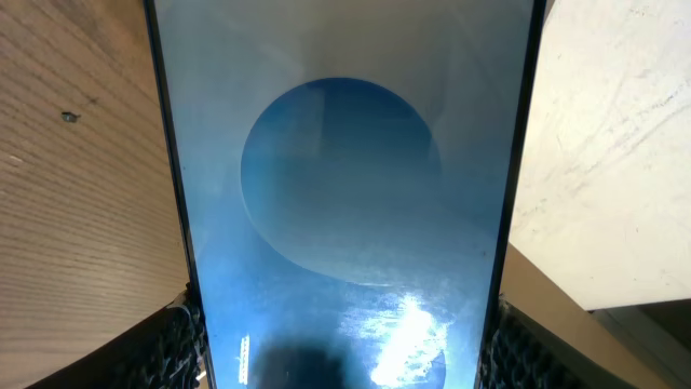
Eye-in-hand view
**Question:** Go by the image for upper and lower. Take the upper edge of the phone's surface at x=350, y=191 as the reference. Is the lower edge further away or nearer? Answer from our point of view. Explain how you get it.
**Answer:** Normal (right, down, forward): (-0.04, 0.31, -0.95)
Result: further away

